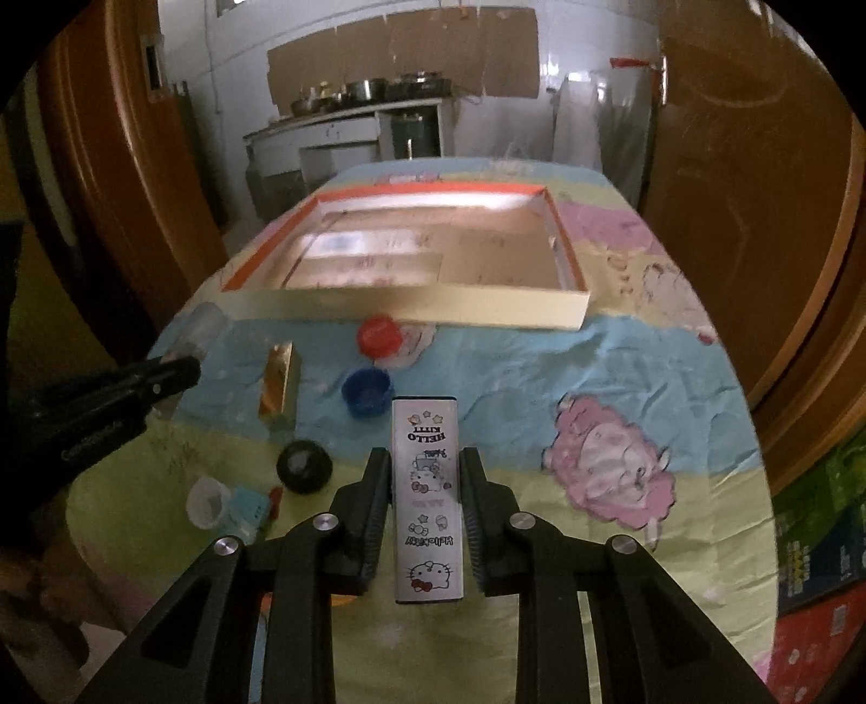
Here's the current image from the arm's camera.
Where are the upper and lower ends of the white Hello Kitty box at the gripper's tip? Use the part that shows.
(424, 396) and (429, 602)

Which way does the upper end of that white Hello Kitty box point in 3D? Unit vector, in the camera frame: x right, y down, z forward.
(-0.03, -0.85, 0.53)

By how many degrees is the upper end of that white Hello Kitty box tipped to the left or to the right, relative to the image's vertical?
1 degree left.

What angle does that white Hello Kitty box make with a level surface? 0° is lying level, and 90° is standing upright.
12 degrees.

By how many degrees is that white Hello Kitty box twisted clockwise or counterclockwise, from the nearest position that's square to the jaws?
2 degrees CCW.

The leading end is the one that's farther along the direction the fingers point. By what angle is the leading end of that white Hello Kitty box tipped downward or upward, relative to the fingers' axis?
46 degrees up.

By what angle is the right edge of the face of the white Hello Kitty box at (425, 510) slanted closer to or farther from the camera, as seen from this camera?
3 degrees closer.

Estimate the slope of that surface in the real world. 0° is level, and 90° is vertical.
12 degrees.

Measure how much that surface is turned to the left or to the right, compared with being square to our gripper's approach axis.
4 degrees left.

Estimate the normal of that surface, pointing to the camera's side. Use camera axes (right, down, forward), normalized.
(-0.04, -0.53, -0.85)

